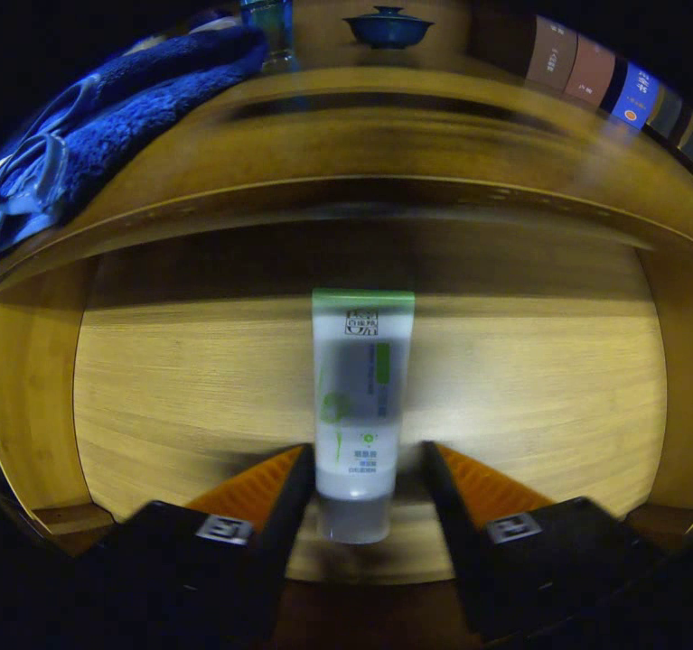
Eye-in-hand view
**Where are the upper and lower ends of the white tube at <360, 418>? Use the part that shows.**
<367, 289> and <354, 544>

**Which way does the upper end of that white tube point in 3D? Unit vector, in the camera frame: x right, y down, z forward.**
[0.05, -1.00, 0.06]

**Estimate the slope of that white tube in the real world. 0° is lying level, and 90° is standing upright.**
8 deg.

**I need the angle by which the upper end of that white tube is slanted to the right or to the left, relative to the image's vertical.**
3 deg to the right.

